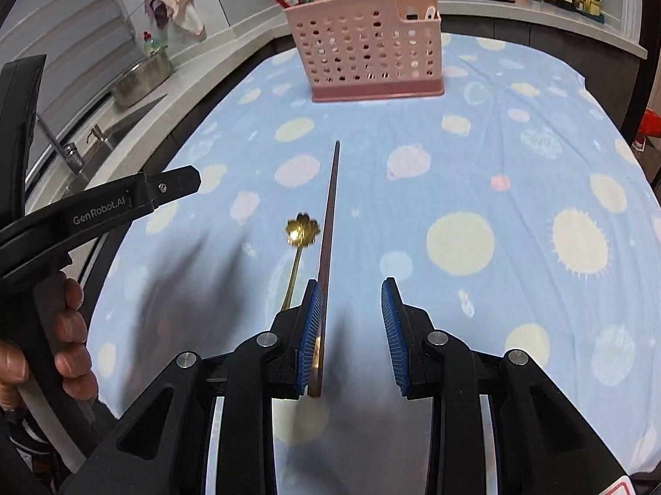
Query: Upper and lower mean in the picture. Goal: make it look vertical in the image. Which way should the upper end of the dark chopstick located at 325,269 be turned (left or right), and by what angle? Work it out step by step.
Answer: Ends: upper 337,140; lower 317,397
Result: Turn it 4 degrees left
